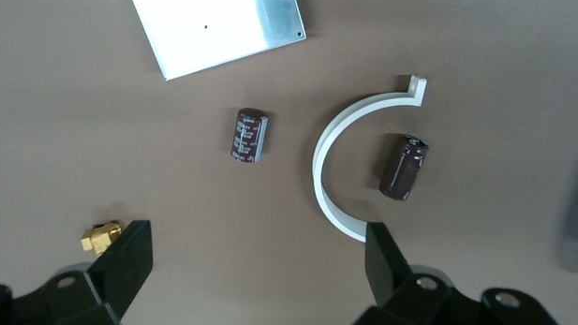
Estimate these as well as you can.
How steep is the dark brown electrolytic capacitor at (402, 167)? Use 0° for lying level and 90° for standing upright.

2°.

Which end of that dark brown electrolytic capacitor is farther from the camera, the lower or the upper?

The lower end.

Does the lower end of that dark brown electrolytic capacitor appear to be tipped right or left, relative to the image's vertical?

Left.

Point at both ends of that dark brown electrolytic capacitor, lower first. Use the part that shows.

(390, 198) and (415, 137)

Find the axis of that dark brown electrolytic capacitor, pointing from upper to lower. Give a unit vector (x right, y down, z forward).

(-0.28, 0.86, 0.42)

